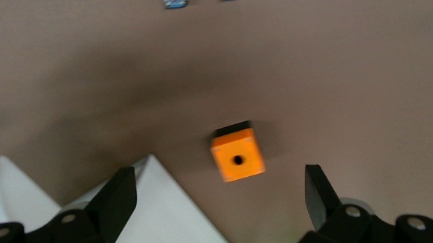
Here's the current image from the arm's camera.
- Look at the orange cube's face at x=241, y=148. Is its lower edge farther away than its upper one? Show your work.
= Normal (right, down, forward): x=-0.08, y=0.46, z=-0.89
Result: Yes.
